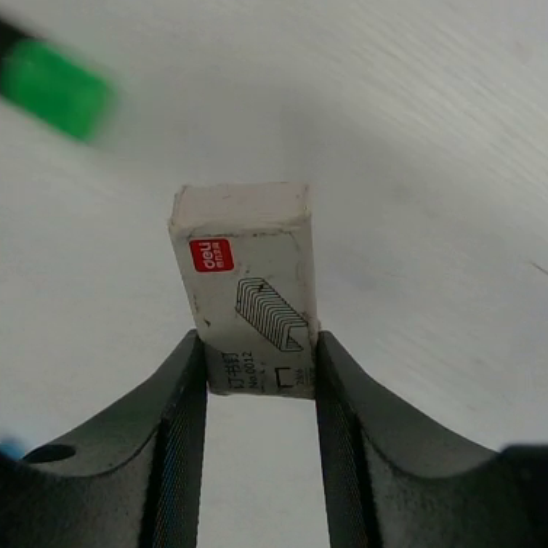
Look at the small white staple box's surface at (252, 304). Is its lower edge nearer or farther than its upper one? farther
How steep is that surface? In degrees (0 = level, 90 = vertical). 17°
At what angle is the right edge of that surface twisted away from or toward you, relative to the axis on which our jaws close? 4° toward me
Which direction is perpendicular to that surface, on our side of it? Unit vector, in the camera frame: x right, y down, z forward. [-0.07, 0.60, -0.79]
